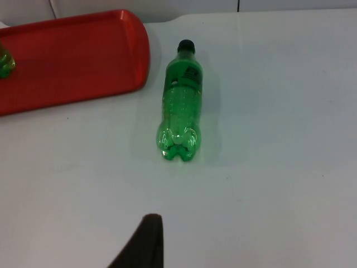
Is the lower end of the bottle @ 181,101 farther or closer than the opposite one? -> closer
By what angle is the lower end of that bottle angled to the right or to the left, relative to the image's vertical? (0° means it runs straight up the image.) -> 4 deg left
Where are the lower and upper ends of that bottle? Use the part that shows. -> 177,160 and 185,39
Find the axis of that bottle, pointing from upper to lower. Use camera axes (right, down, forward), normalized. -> (-0.06, 0.81, -0.59)
